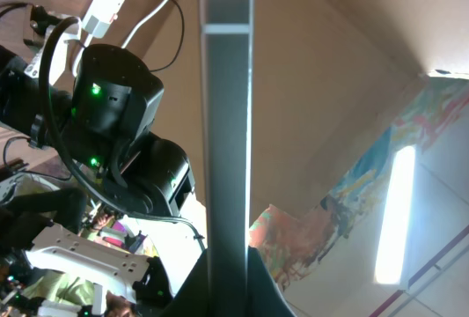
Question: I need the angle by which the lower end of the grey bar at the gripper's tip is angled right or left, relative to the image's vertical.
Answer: 0°

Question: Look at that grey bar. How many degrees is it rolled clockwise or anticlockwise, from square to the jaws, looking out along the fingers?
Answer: 0°

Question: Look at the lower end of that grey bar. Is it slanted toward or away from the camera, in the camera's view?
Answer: away

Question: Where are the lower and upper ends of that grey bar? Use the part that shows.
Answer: [228, 316] and [227, 0]

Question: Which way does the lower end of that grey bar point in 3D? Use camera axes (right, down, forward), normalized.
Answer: (0.00, 0.95, 0.30)

